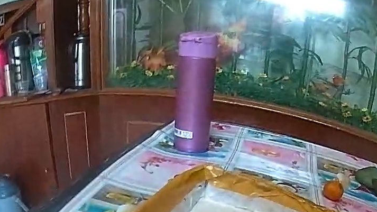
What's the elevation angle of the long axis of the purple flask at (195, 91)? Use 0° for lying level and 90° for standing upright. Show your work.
Ends: lower (190, 154); upper (199, 30)
Axis, upper to lower (right, down, forward): (-0.08, 0.99, 0.15)
Up: (0.08, -0.98, -0.16)
Result: 89°.

